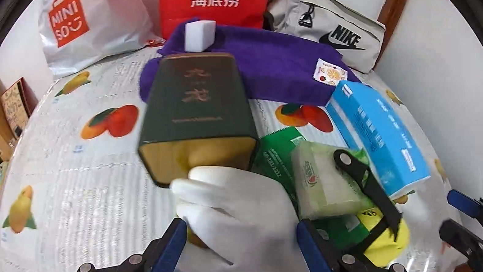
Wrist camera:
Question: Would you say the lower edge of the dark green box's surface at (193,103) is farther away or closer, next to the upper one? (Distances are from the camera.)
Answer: closer

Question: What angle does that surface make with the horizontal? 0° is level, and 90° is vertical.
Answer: 1 degree

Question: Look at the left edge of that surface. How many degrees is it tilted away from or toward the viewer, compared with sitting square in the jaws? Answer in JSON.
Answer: {"direction": "toward", "degrees": 7}

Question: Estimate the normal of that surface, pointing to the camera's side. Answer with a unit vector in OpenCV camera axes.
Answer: [0.13, -0.64, -0.76]

